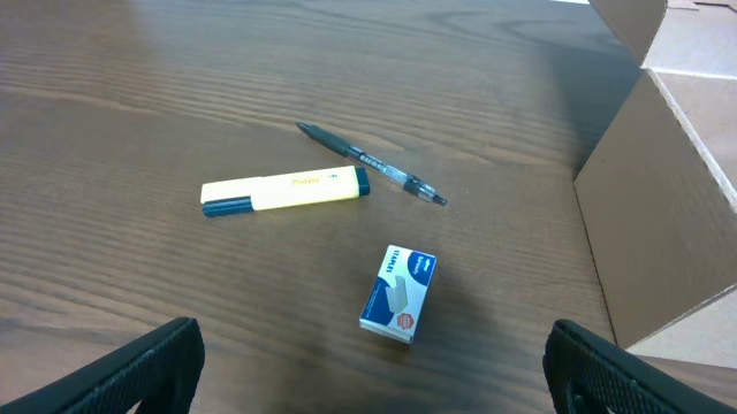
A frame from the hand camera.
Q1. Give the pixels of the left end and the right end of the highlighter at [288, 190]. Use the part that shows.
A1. [201, 201] and [368, 180]

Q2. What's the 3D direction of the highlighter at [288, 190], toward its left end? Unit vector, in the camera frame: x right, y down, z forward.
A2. (-0.98, 0.13, -0.15)

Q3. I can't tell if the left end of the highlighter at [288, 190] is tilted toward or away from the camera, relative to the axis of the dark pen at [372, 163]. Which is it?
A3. toward

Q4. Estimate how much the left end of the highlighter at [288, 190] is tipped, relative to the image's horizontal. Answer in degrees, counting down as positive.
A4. 7

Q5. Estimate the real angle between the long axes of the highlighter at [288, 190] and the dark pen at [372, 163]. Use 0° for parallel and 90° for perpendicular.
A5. 48°

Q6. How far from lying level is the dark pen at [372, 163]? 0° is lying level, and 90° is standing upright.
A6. 0°

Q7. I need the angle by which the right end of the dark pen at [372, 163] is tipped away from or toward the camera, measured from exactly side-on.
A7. 25° toward

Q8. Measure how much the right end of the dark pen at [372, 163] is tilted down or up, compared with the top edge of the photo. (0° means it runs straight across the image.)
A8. 28° down

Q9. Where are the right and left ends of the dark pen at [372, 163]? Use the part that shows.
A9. [447, 202] and [296, 122]

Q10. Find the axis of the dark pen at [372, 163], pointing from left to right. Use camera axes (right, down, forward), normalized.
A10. (0.81, 0.47, -0.36)

